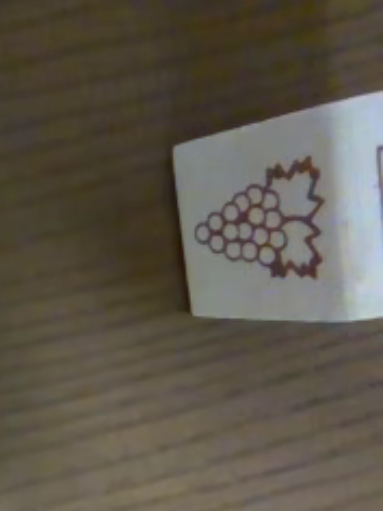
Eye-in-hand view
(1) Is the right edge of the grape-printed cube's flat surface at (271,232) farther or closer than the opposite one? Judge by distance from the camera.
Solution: Closer.
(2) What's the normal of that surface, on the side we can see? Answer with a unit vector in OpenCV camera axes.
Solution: (-0.77, 0.15, -0.62)
